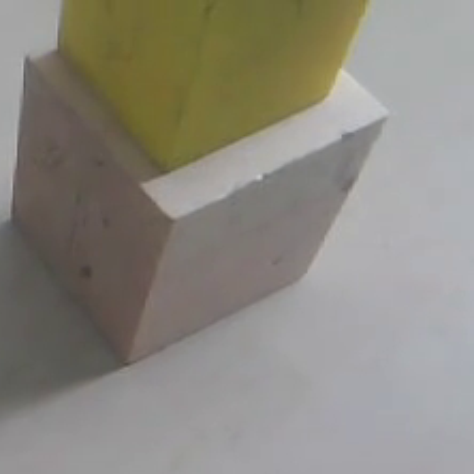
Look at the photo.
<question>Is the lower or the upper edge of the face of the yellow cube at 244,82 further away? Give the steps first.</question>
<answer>Normal (right, down, forward): x=0.58, y=0.69, z=-0.43
Result: lower</answer>
